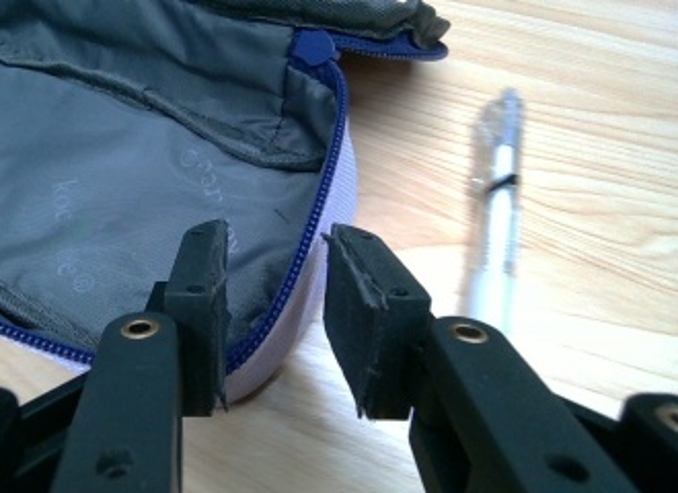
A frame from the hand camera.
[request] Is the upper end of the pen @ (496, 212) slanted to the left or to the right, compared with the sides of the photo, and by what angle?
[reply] To the right by 4 deg.
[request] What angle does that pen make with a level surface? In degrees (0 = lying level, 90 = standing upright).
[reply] 0 deg.
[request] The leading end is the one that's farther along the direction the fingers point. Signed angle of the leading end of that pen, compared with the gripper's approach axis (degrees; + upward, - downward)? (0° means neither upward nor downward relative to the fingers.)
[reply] 39
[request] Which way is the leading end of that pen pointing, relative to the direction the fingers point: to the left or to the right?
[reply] To the right.
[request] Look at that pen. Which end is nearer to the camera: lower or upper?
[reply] The lower end.
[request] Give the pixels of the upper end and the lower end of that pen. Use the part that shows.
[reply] (504, 89) and (488, 329)
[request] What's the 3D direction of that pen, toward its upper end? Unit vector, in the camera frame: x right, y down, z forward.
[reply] x=0.23, y=-0.79, z=0.57
